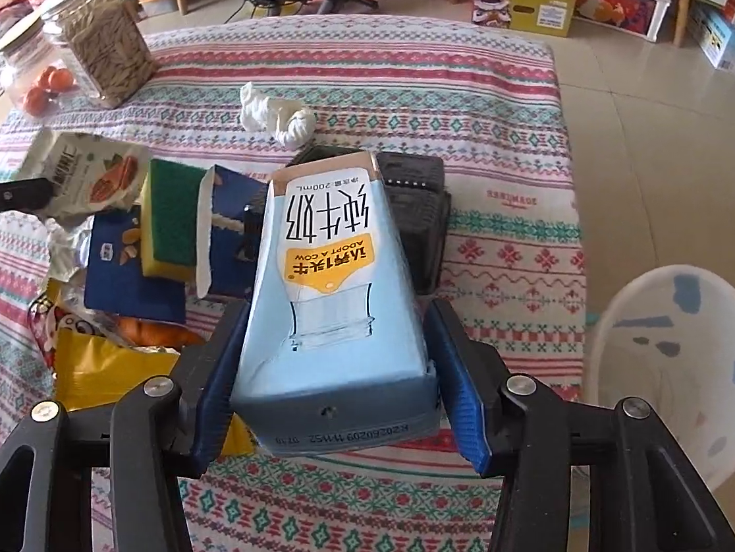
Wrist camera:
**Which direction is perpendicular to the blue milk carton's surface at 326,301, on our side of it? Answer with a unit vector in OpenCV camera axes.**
[-0.13, -0.69, -0.71]

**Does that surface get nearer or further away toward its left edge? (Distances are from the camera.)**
further away

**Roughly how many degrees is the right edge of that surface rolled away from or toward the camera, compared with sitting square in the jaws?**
toward by 10°

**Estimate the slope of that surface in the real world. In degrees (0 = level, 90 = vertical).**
21°

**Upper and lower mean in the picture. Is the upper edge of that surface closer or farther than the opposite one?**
farther

